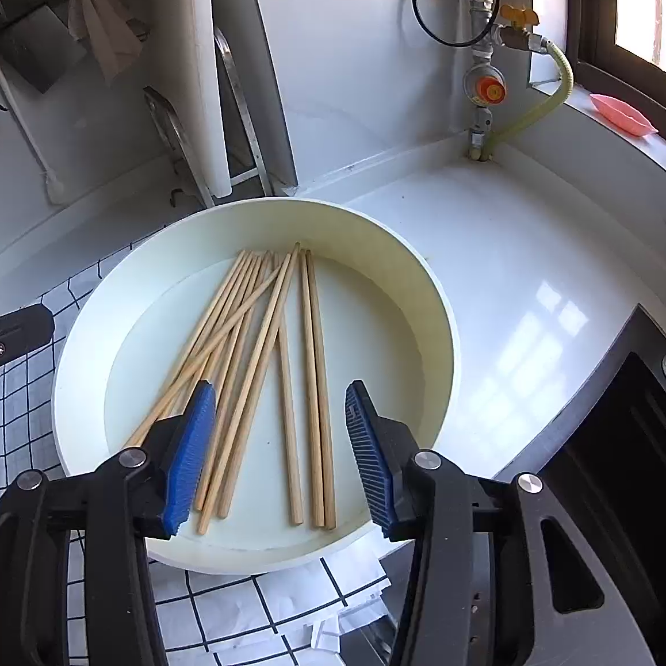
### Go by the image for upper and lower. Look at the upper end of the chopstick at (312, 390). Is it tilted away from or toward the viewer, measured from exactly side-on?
away

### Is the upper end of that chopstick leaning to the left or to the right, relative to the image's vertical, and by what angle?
3° left

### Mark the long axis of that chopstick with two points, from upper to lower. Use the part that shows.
(302, 252) and (318, 527)

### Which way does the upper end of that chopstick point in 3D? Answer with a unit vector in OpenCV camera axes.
[-0.10, -0.84, 0.54]

